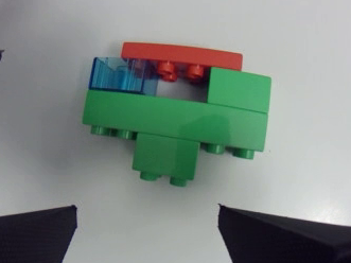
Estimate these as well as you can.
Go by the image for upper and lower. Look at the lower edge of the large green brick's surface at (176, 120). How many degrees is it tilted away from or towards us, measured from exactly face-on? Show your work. Normal (right, down, forward): [-0.11, -0.05, -0.99]
Result: towards us by 5 degrees
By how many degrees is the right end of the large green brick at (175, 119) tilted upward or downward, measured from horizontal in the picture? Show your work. Ends: right (265, 134); left (84, 107)
Result: downward by 8 degrees
